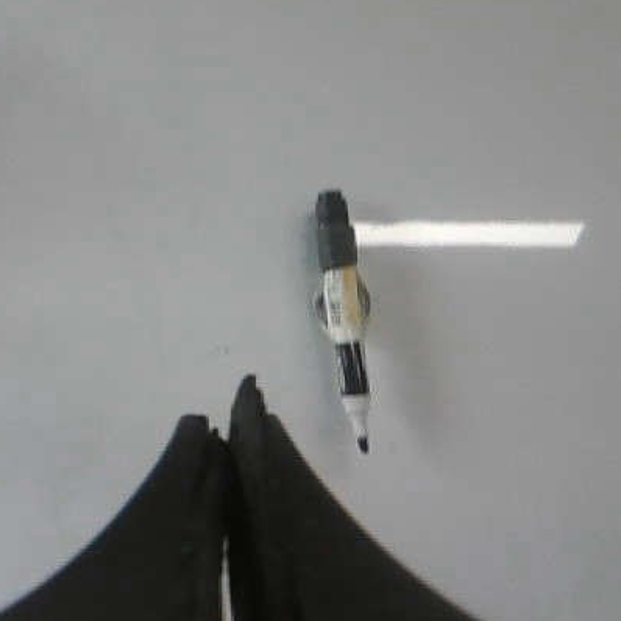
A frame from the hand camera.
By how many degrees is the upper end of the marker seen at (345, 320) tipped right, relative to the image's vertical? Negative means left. -7
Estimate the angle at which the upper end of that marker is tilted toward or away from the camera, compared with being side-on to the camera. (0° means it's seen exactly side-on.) 4 deg toward
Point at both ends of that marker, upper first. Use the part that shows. (328, 190) and (362, 452)
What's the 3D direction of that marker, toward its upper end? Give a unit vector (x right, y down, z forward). (-0.13, -0.99, -0.05)
